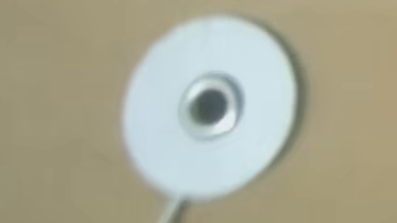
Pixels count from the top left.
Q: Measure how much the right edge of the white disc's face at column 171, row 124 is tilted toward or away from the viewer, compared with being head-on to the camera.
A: Toward the viewer by 36°.
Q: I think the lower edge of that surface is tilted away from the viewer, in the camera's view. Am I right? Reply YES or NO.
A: YES
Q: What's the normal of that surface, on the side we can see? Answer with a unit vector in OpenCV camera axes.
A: [-0.55, 0.19, -0.81]
